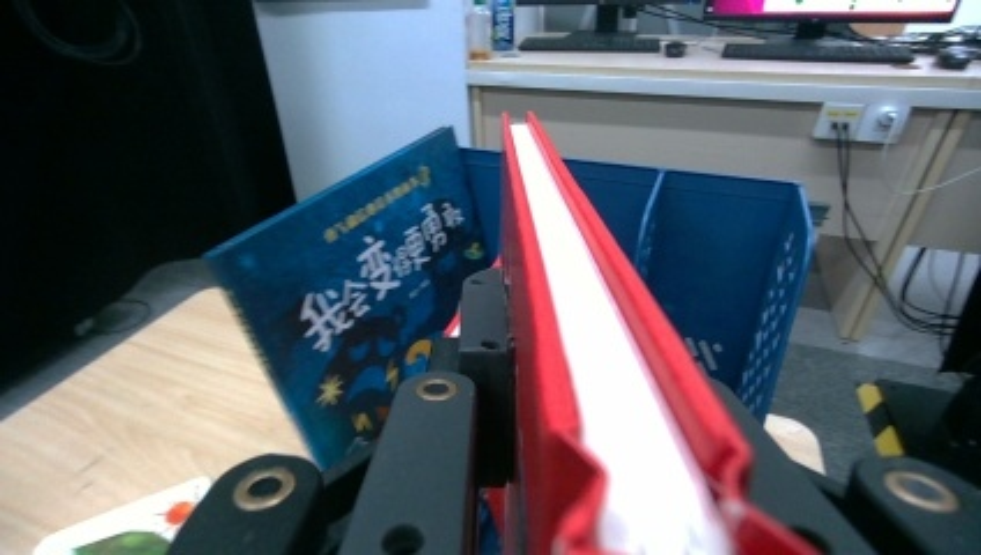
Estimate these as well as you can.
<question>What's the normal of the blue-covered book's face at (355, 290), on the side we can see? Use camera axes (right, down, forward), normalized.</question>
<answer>(0.87, 0.04, -0.50)</answer>
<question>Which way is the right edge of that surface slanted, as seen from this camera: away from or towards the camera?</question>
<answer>Away from the camera</answer>
